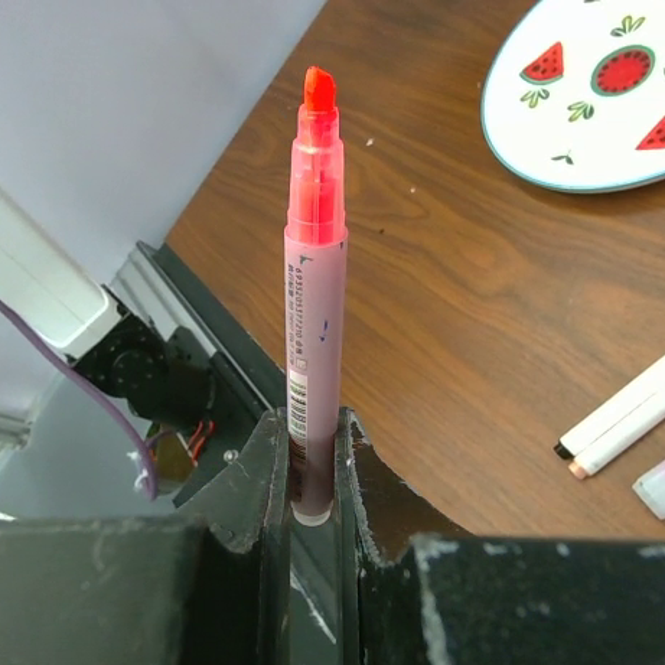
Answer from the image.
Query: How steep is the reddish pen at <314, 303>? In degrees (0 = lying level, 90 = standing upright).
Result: 43 deg
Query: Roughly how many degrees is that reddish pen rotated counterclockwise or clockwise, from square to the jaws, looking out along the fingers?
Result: clockwise by 1 deg
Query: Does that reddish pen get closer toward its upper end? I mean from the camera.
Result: yes
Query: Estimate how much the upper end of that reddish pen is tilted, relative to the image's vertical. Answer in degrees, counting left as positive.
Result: -1
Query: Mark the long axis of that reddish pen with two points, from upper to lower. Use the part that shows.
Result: <317, 67> and <310, 524>
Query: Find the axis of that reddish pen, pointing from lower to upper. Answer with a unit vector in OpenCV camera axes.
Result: (0.03, -0.83, -0.55)
